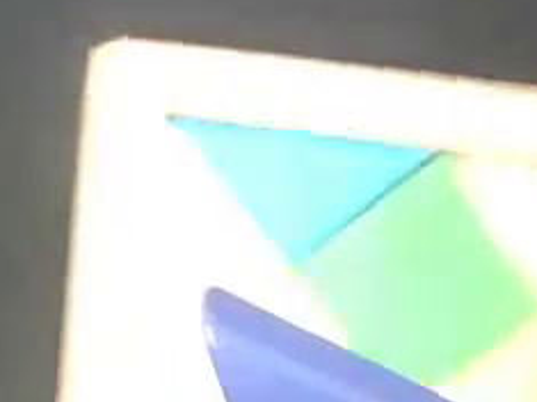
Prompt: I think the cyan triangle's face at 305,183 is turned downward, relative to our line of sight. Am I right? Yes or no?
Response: yes

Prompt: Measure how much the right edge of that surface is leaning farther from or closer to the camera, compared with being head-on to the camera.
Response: 3 deg farther

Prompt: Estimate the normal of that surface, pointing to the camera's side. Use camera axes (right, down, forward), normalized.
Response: [0.01, 0.16, -0.99]

